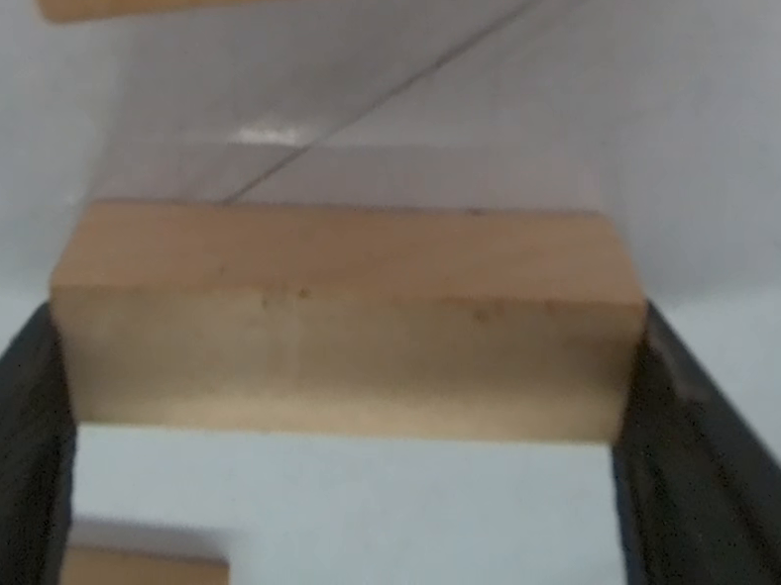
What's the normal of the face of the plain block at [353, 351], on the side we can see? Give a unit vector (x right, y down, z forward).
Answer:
(0.03, 0.68, -0.74)
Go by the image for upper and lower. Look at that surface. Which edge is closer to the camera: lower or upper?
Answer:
the upper edge
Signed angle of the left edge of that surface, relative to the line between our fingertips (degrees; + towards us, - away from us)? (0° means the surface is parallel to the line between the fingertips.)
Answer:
-2
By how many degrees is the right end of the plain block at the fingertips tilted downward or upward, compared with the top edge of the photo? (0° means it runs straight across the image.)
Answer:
0 degrees
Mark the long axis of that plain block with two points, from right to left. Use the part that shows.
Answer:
[649, 329] and [44, 325]
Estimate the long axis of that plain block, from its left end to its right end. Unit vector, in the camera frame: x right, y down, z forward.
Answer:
(1.00, -0.01, 0.03)
